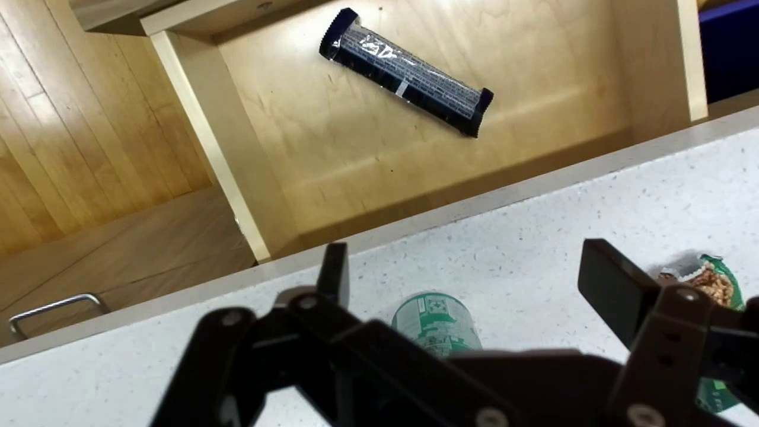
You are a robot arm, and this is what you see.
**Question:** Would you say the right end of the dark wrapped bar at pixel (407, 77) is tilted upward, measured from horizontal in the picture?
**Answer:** No.

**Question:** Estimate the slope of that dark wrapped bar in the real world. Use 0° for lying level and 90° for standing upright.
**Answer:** 0°.

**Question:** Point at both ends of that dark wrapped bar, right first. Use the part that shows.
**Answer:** (486, 122) and (325, 31)

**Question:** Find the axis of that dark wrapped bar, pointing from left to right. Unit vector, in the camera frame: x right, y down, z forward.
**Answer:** [0.88, 0.45, 0.14]

